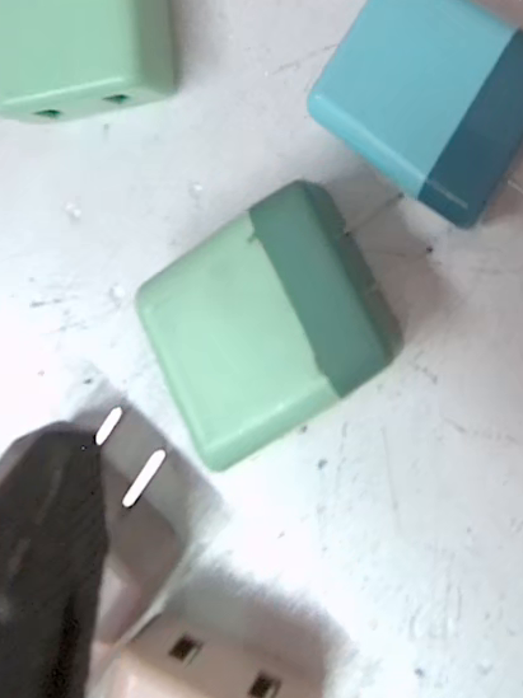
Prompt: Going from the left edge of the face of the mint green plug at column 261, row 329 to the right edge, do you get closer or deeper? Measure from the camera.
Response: closer

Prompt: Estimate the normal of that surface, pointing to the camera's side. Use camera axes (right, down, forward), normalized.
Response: (-0.27, 0.10, -0.96)

